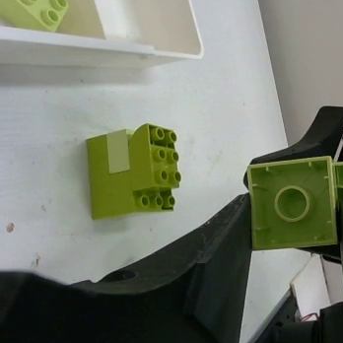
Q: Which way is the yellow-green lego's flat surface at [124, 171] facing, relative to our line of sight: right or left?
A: left
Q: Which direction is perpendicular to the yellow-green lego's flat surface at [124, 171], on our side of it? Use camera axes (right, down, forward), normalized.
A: [-0.59, -0.07, -0.80]
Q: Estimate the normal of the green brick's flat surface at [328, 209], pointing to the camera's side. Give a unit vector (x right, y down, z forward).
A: [-0.40, -0.17, -0.90]
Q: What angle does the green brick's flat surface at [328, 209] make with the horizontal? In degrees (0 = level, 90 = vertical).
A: 77°
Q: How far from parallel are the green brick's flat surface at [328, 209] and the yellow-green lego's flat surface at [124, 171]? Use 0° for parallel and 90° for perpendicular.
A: 14°
